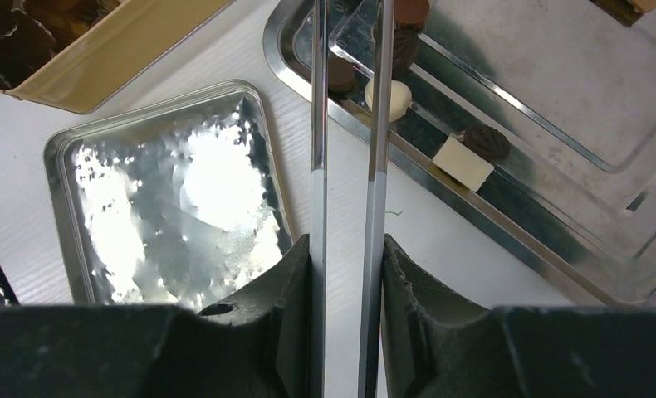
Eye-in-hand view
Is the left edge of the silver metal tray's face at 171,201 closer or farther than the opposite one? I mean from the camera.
Farther.
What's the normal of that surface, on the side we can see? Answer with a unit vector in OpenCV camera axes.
(-0.18, 0.00, -0.98)
